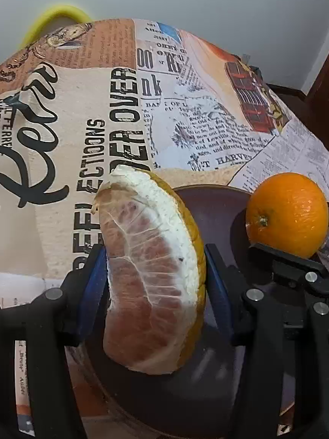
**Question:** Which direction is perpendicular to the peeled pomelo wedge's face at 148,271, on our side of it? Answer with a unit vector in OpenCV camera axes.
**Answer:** (-0.43, -0.03, -0.90)

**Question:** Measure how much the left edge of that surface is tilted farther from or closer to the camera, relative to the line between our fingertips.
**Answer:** 28 degrees farther from the camera

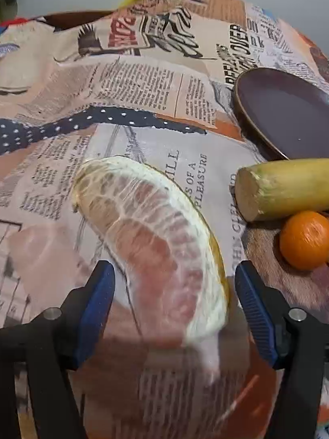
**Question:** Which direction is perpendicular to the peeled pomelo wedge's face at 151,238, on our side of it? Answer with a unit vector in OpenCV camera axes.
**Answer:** (-0.21, -0.24, -0.95)

